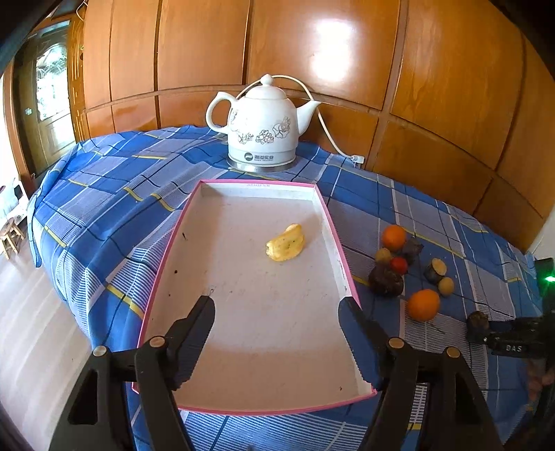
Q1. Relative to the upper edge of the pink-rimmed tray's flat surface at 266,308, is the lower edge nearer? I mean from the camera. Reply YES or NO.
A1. YES

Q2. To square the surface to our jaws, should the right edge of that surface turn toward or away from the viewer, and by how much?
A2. Turn it 4° toward the viewer

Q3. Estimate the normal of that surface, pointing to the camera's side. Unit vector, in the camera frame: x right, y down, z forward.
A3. (0.09, -0.76, -0.64)

